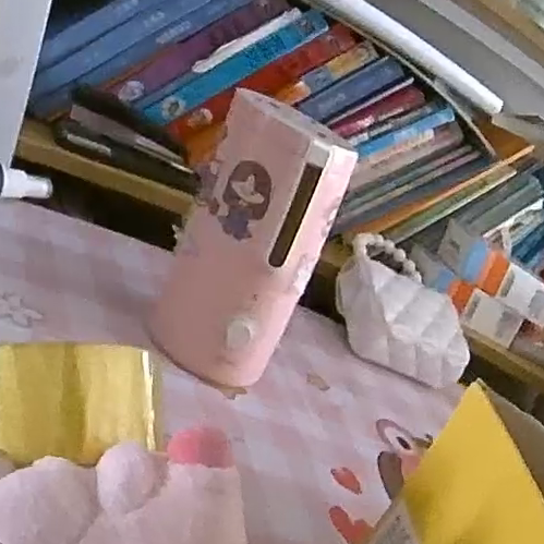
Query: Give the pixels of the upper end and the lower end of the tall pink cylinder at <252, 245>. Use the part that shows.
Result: <302, 113> and <194, 375>
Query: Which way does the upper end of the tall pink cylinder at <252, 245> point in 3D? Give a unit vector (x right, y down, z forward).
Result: x=0.43, y=-0.86, z=-0.29
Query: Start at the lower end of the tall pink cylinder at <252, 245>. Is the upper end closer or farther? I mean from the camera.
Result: Closer
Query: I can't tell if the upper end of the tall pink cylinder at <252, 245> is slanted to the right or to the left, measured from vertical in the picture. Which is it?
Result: To the right
